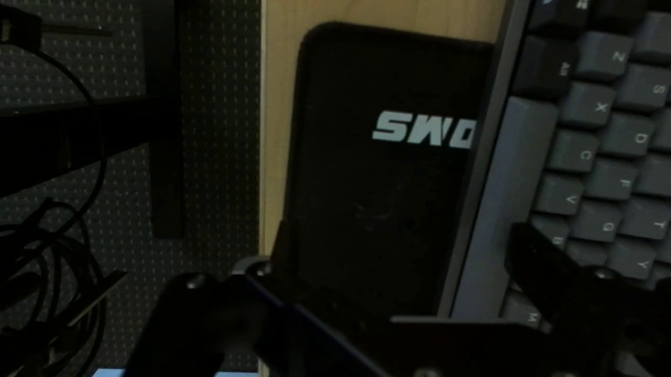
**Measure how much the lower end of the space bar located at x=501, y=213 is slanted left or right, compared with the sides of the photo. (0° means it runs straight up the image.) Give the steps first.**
Ends: lower x=468, y=323; upper x=535, y=100
Result: left by 17°

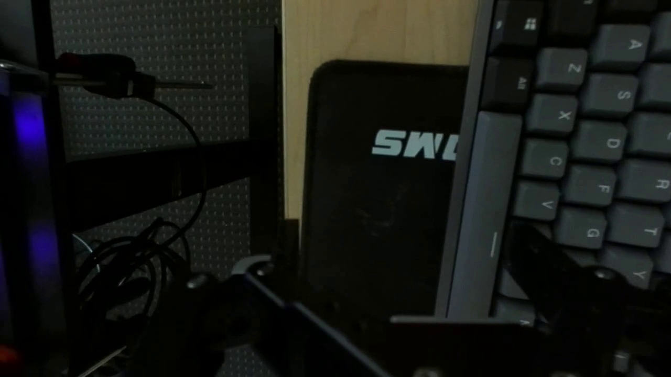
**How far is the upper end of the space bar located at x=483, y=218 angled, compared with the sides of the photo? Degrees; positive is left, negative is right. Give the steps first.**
Ends: upper x=499, y=112; lower x=467, y=324
Result: -9

